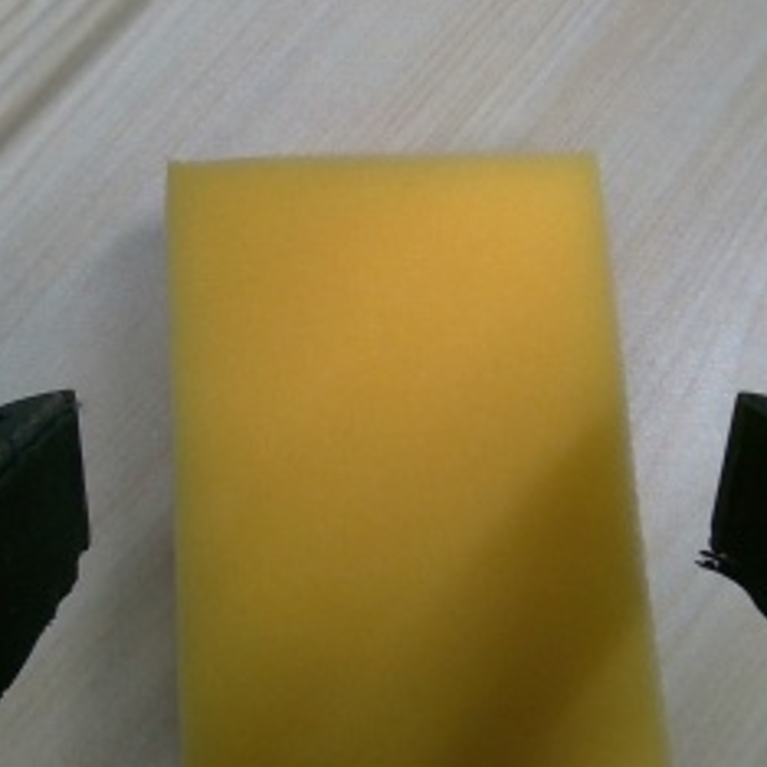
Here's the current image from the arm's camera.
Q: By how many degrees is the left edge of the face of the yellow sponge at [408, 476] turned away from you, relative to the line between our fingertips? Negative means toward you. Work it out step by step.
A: Normal (right, down, forward): (0.12, -0.13, -0.98)
Line between the fingertips: (1.00, 0.00, 0.06)
Result: -3
